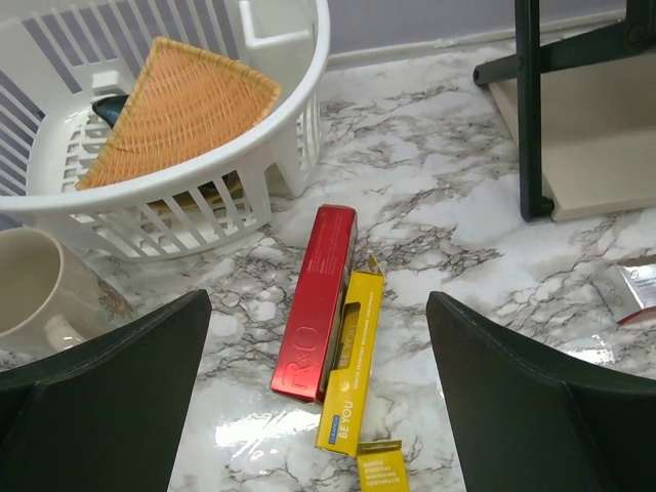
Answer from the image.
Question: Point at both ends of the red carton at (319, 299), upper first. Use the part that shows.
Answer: (340, 205) and (298, 398)

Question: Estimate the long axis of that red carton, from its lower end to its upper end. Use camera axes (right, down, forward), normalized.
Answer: [0.20, -0.88, 0.43]

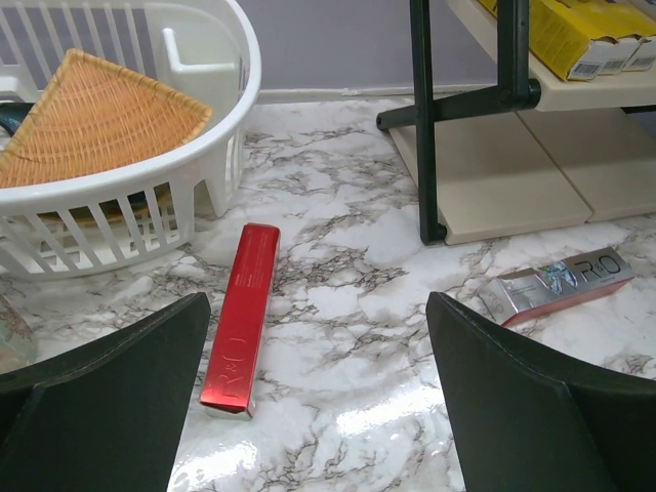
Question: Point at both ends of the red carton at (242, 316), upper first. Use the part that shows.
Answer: (263, 225) and (220, 416)

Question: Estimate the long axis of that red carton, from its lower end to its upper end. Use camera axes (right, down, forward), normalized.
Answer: [0.09, -0.83, 0.55]

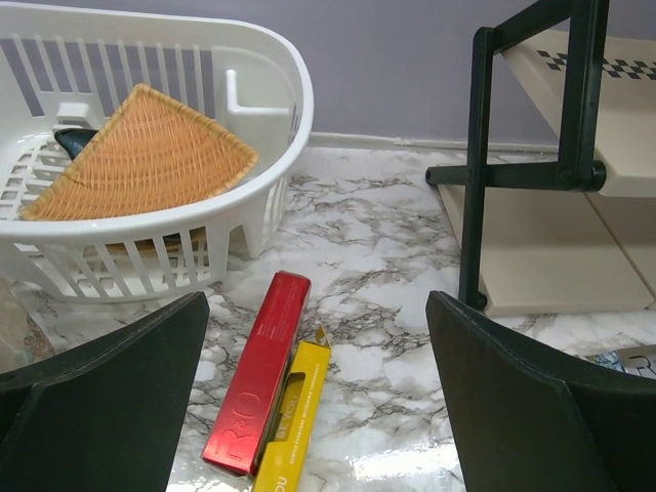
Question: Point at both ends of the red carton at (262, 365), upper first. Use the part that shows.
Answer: (292, 273) and (227, 471)

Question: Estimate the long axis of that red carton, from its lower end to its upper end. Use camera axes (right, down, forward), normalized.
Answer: [0.22, -0.77, 0.59]

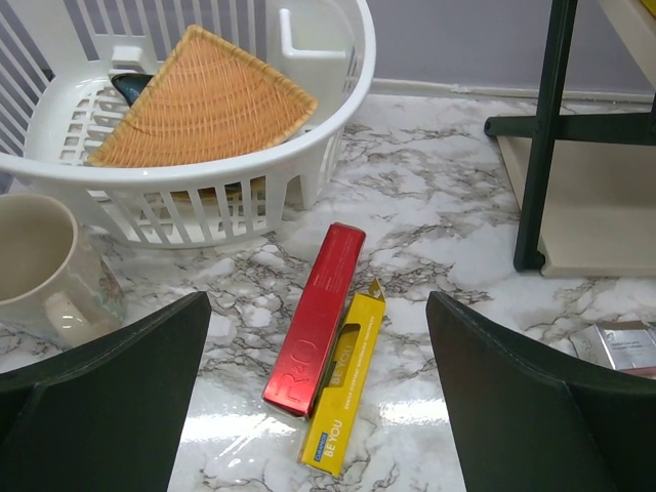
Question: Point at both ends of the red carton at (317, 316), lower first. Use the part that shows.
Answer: (284, 413) and (348, 226)

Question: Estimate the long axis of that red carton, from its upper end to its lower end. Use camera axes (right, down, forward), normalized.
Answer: [-0.30, 0.83, -0.47]

